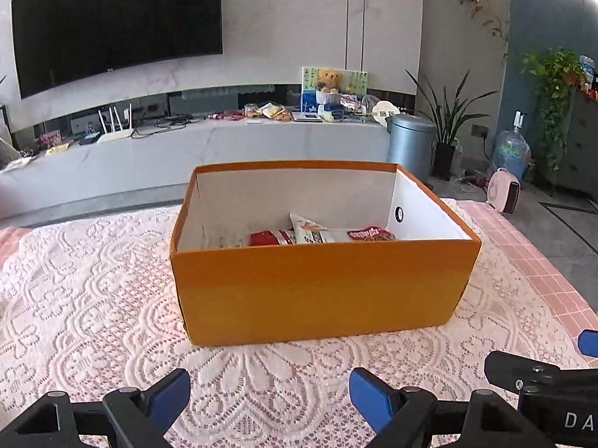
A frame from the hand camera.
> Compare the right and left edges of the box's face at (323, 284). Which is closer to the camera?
Left
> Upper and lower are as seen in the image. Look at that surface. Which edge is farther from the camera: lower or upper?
Lower
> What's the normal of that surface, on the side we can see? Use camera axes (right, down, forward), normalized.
[0.16, 0.49, -0.86]
